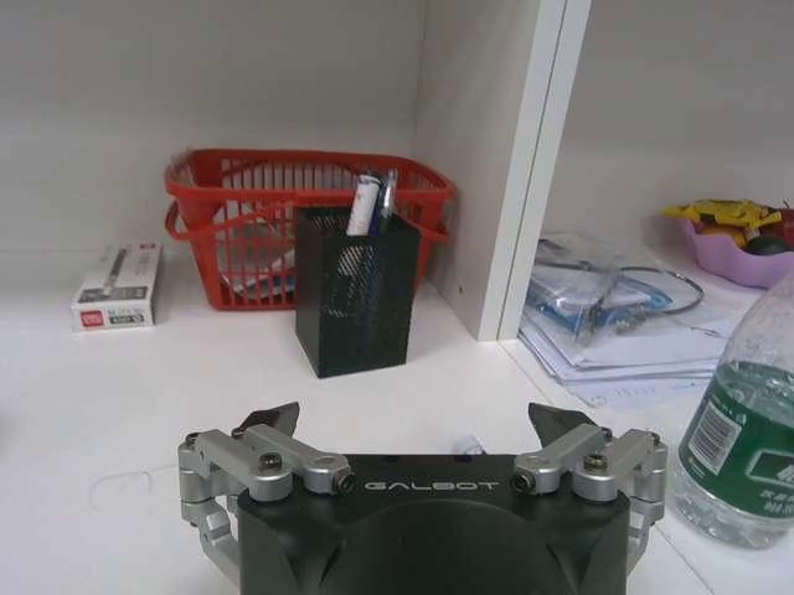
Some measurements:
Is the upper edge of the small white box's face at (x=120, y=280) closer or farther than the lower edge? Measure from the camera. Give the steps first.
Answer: Normal (right, down, forward): x=0.09, y=-0.90, z=-0.43
Result: Farther.
